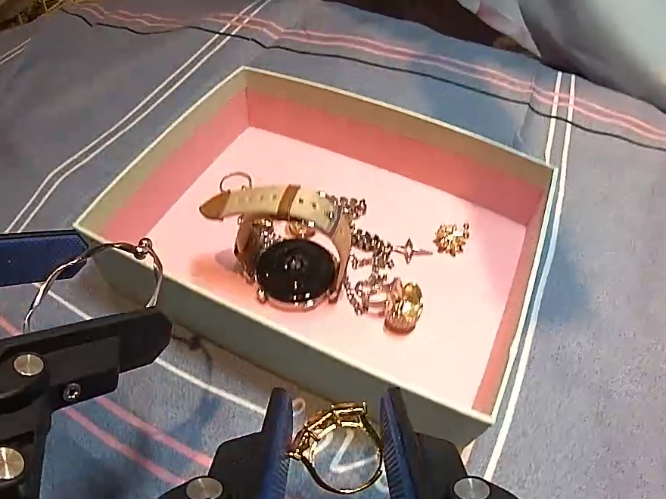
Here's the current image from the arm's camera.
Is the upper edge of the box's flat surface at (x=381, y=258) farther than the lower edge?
yes
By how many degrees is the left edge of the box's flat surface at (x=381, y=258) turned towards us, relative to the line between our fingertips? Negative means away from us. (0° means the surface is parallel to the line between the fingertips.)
1
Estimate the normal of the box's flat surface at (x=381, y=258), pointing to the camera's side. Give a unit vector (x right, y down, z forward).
(0.02, -0.60, -0.80)
